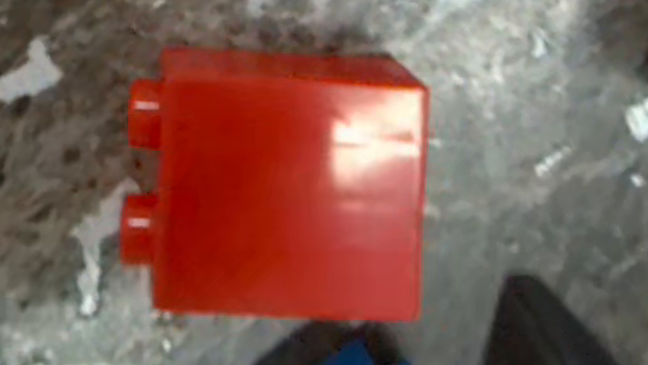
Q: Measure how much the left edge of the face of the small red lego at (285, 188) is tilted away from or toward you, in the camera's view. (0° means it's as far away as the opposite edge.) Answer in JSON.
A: {"direction": "toward", "degrees": 11}
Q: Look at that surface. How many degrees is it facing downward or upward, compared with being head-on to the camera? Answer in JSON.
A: {"direction": "down", "degrees": 21}
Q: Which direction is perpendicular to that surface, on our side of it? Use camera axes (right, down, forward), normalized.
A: (0.21, 0.35, -0.91)
